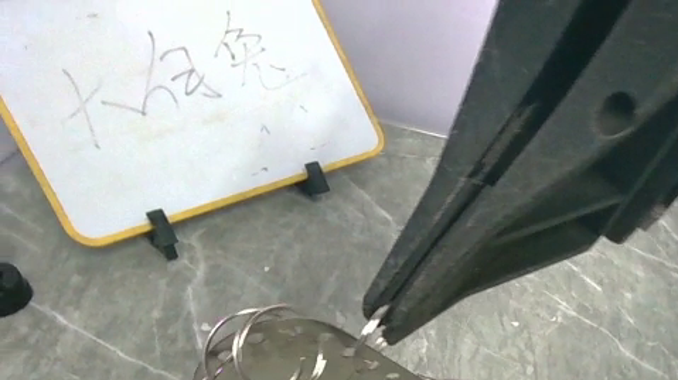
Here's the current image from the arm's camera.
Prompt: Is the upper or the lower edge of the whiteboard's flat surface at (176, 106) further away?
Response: Upper

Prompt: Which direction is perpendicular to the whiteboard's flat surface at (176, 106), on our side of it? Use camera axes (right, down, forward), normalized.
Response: x=0.28, y=-0.38, z=-0.88

